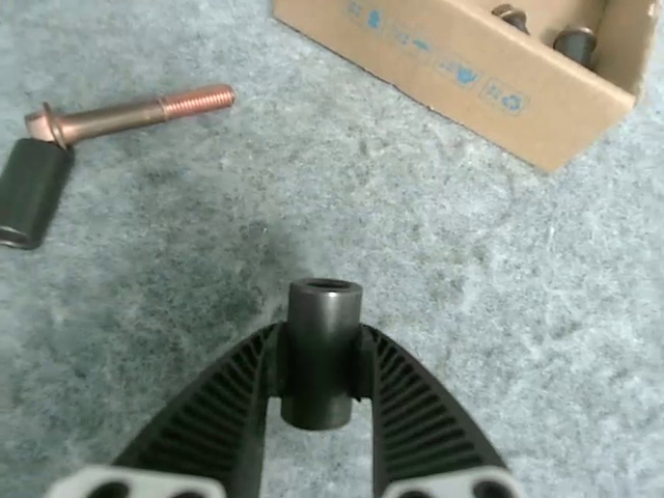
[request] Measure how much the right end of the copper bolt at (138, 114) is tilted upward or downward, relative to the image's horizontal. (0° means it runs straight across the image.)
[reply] 12° upward
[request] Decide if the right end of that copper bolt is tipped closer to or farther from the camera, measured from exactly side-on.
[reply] farther from the camera
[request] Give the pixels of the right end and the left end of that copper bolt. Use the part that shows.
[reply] (234, 93) and (31, 138)
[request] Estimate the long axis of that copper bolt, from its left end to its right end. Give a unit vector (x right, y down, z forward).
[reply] (0.83, -0.36, 0.44)
